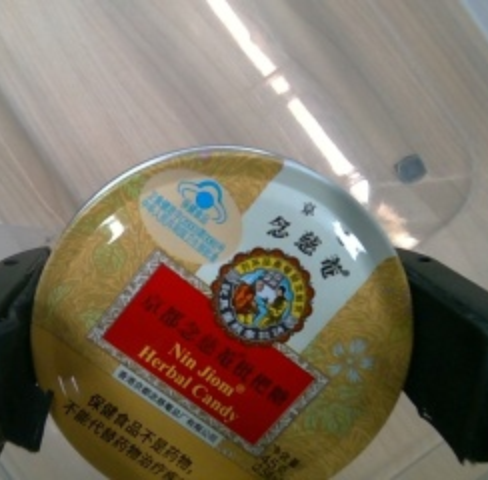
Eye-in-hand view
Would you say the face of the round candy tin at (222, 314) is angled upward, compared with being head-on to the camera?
No.
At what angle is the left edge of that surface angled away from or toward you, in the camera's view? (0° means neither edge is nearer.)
7 degrees toward me.
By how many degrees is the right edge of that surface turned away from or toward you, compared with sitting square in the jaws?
0 degrees.
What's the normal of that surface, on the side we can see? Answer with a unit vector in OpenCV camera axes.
[0.17, 0.15, -0.97]
